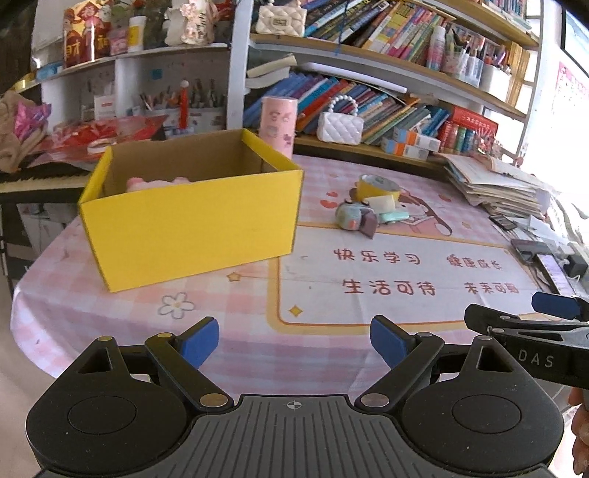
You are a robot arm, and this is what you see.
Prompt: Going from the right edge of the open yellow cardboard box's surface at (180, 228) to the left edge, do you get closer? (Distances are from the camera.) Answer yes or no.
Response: Yes

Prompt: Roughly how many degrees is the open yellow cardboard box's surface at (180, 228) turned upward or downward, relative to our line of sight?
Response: Down by 33°

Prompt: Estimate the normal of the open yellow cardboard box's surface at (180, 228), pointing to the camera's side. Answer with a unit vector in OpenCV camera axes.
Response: x=0.45, y=0.57, z=-0.69

